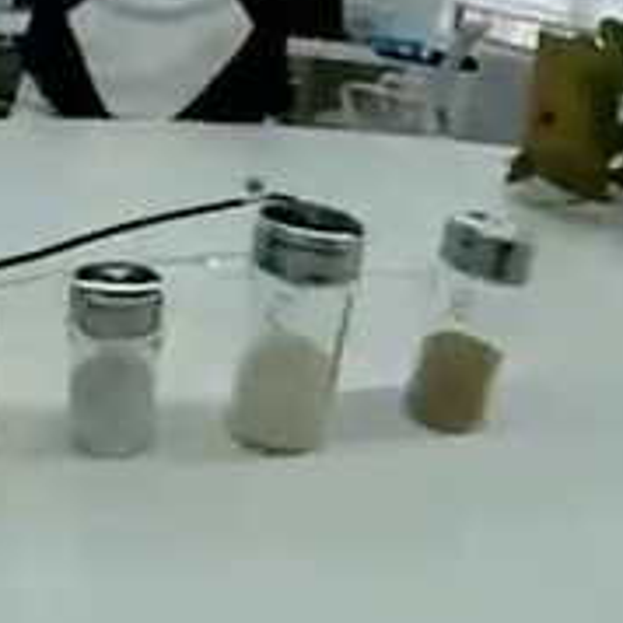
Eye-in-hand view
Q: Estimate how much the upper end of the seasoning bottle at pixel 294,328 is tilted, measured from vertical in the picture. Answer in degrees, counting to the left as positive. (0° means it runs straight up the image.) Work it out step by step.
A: Ends: upper 315,203; lower 272,452
Result: -10
